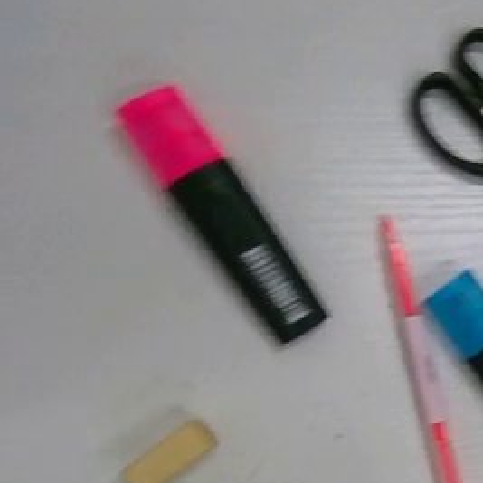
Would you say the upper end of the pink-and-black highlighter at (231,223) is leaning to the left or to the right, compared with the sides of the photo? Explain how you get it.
Ends: upper (140,95); lower (308,331)
Result: Left

